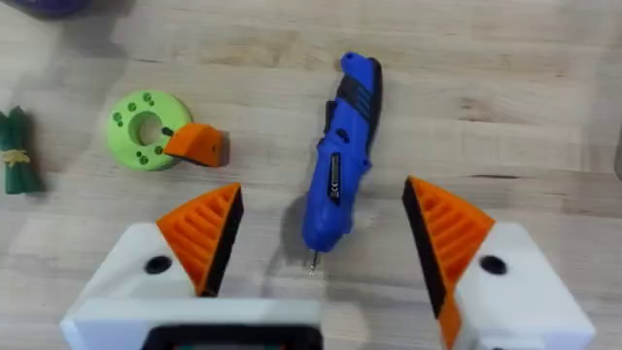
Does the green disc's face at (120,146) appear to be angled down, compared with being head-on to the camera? No
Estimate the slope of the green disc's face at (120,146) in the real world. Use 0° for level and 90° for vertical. 0°
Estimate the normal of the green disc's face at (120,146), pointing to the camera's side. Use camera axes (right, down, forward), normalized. (-0.06, -0.10, -0.99)
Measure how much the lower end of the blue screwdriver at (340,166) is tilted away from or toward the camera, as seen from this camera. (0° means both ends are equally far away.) 11° toward the camera
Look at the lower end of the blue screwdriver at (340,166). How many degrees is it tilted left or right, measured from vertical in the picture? 14° left
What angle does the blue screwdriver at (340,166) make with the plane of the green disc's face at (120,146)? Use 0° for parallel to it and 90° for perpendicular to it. 3°
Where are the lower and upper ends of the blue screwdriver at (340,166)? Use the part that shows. (312,274) and (368,56)
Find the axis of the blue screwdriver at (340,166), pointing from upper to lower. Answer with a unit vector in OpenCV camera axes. (-0.26, 0.96, -0.13)
